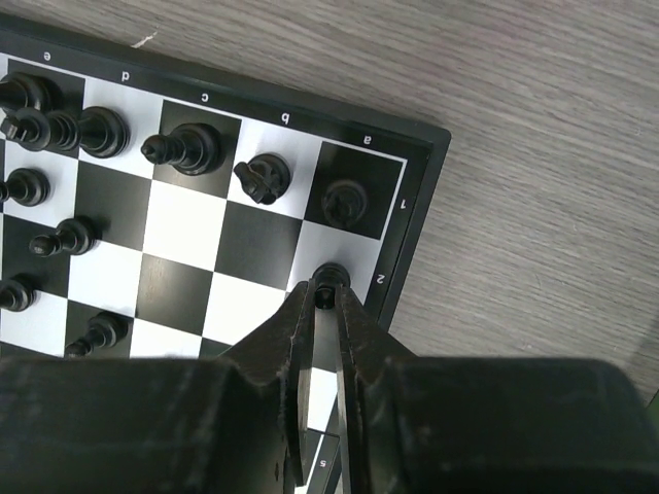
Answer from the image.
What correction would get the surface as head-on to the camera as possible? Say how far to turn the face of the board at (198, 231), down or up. Turn it 14° up.
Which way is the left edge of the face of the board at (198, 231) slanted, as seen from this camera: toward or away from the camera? Away.
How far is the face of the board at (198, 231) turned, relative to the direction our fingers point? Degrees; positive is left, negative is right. 6
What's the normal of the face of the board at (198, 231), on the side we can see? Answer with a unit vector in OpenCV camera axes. [-0.09, 0.26, -0.96]
